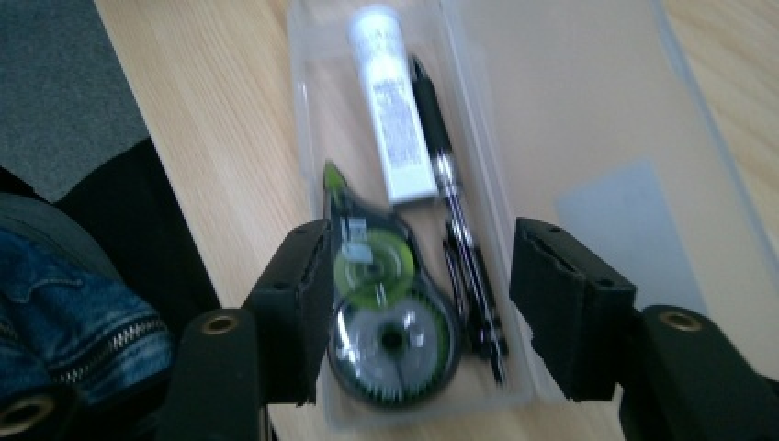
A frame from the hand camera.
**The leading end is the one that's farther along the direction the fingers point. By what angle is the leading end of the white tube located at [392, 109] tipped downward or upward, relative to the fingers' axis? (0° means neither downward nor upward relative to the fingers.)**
Upward by 60 degrees

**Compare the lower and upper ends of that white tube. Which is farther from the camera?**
The upper end

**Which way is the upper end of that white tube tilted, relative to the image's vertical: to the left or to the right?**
To the left

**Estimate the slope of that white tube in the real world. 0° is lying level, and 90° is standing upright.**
6 degrees

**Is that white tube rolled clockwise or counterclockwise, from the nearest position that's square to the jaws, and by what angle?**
Counterclockwise by 14 degrees

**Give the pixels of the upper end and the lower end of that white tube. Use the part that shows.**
[368, 6] and [414, 201]

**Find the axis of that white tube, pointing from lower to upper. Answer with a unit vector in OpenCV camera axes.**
x=-0.22, y=-0.96, z=0.20

